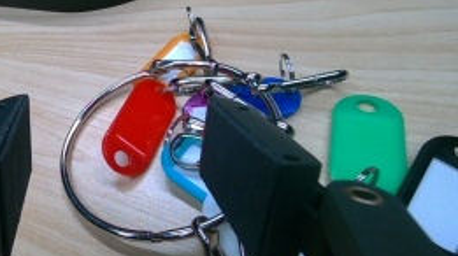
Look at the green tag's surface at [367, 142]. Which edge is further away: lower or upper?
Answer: The upper edge.
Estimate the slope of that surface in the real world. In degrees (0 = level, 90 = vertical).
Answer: 4°.
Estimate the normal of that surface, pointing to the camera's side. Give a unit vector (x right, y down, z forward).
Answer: (-0.02, -0.65, -0.76)
